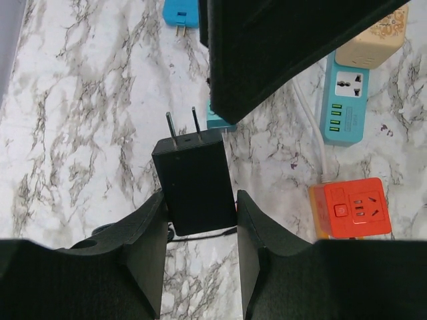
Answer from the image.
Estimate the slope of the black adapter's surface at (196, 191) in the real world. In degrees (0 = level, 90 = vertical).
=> 27°
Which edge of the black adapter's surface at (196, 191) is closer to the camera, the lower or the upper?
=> upper
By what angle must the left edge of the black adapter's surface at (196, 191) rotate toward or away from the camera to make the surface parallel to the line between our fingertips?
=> 0°
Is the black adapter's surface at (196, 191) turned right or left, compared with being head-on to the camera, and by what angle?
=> 4° left
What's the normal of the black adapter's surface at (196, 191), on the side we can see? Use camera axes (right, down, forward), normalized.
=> x=0.00, y=0.33, z=-0.94
